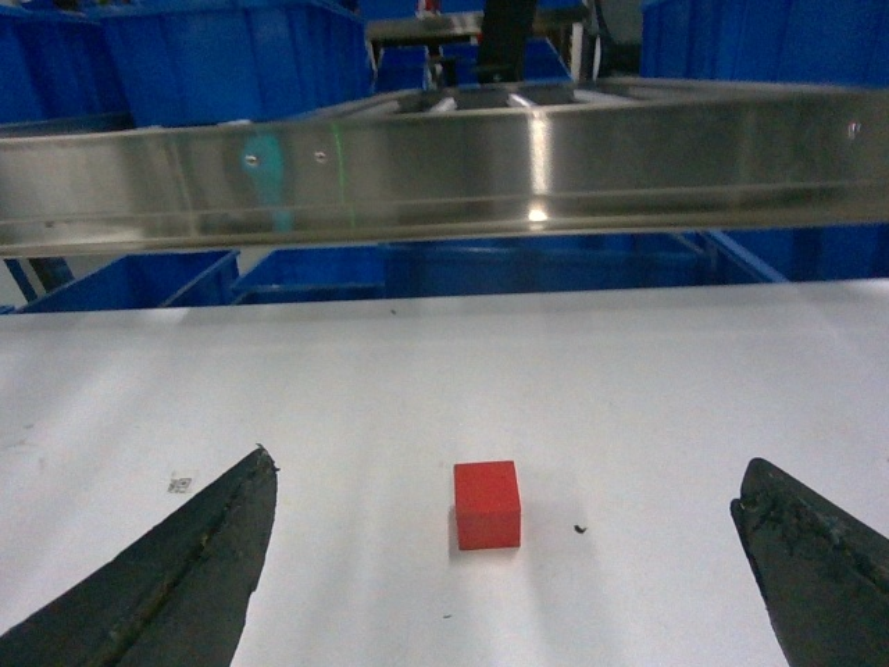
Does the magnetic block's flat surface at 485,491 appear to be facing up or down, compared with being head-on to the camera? Up.
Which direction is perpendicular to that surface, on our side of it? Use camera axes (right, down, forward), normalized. (-0.10, -0.74, -0.67)
